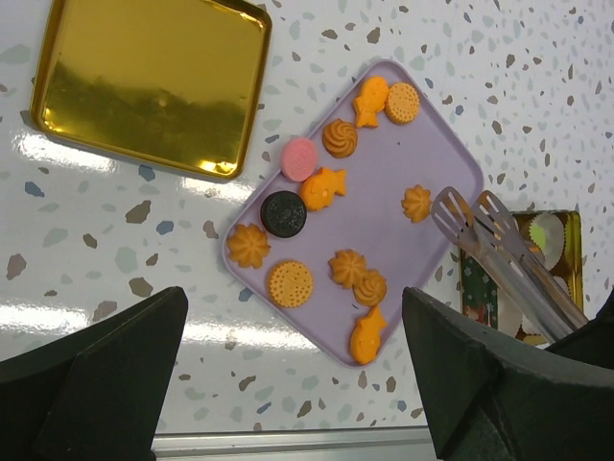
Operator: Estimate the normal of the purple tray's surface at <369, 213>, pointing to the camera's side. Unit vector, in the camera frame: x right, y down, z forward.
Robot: x=0.39, y=-0.01, z=-0.92
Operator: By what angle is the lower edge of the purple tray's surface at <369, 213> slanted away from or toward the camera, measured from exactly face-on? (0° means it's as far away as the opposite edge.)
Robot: toward the camera by 4 degrees
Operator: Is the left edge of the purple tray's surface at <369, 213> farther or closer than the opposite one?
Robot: closer
